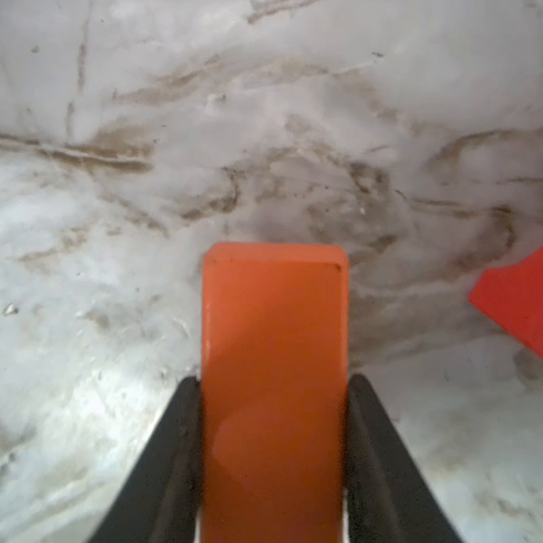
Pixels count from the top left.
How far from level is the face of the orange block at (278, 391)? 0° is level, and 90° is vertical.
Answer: 3 degrees
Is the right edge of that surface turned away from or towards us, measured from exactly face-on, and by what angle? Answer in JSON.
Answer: {"direction": "towards", "degrees": 1}
